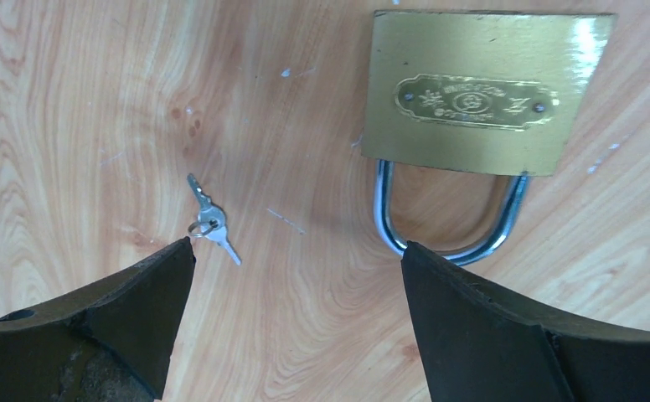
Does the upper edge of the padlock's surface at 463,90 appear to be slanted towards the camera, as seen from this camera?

yes

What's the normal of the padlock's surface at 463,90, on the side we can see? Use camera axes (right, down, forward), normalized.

(-0.25, 0.48, -0.84)

